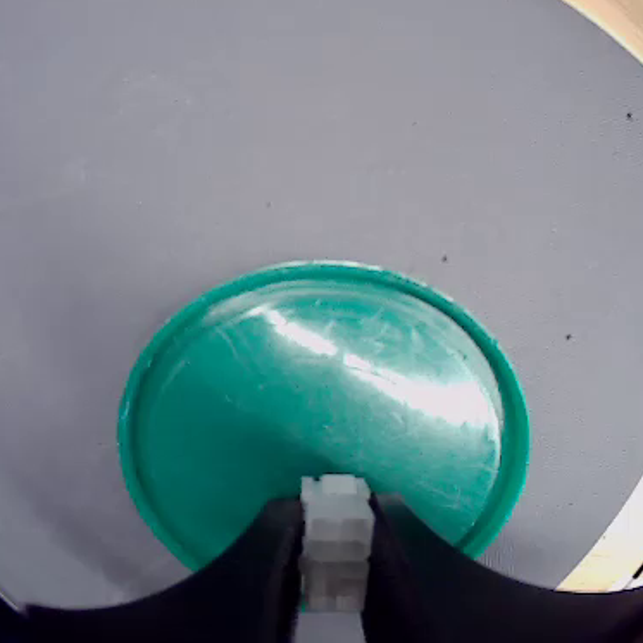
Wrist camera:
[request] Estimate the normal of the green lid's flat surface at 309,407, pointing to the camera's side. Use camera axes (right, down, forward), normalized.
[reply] (-0.01, 0.01, -1.00)
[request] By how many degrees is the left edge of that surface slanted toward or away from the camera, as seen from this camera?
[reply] 2° away
